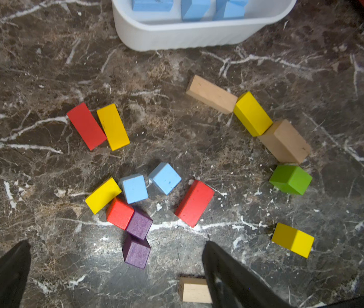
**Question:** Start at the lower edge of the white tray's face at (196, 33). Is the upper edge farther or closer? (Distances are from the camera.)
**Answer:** Closer.

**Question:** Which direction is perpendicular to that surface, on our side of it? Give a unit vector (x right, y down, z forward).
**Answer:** [0.04, 0.98, 0.18]

